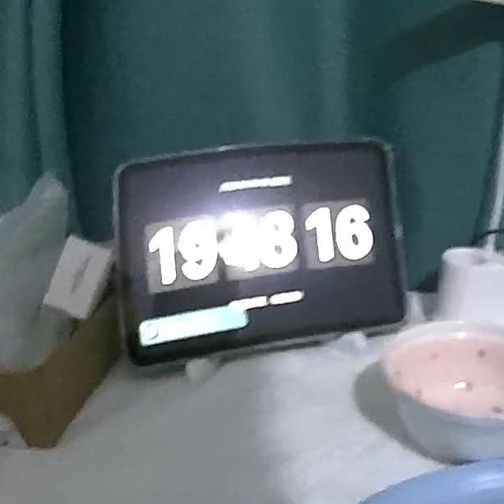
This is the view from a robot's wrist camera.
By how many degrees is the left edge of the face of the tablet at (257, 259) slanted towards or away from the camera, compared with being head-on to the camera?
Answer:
4° towards
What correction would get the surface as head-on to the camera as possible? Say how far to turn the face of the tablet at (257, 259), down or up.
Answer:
turn it 12° down
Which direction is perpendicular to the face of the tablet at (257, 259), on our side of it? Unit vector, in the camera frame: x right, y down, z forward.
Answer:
x=0.06, y=-0.22, z=-0.97
